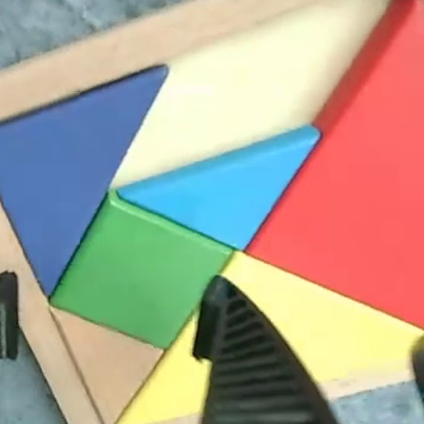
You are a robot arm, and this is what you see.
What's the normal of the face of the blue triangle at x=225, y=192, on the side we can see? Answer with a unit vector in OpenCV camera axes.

x=0.23, y=0.40, z=-0.88

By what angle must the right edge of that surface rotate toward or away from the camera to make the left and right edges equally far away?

turn it toward the camera by 16°

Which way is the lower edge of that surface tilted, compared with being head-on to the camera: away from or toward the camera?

away from the camera

